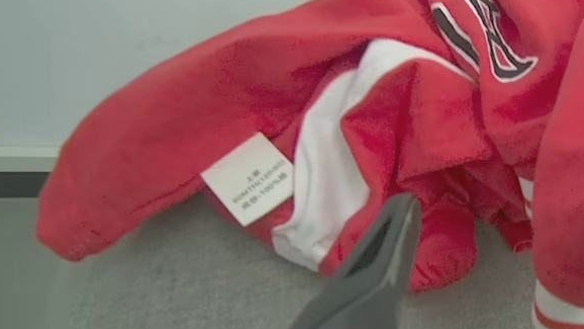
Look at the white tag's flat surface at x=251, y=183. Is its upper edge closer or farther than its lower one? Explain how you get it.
Normal (right, down, forward): (-0.44, -0.48, -0.76)
Result: farther

